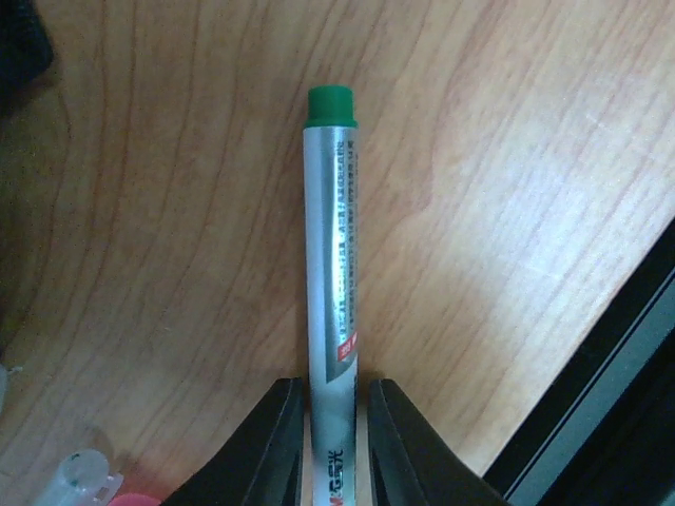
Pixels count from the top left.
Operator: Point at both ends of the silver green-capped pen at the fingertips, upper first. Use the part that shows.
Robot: (329, 84) and (332, 505)
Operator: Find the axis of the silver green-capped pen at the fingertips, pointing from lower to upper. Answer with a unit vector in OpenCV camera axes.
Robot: [0.00, -0.98, -0.19]
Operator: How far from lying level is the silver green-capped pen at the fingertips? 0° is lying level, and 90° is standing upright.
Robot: 1 degree
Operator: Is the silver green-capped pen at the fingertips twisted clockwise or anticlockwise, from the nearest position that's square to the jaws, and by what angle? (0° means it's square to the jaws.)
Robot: 0 degrees
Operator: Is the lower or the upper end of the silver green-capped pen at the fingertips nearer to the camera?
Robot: the upper end
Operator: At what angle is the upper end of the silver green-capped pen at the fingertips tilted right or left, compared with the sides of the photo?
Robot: 0 degrees
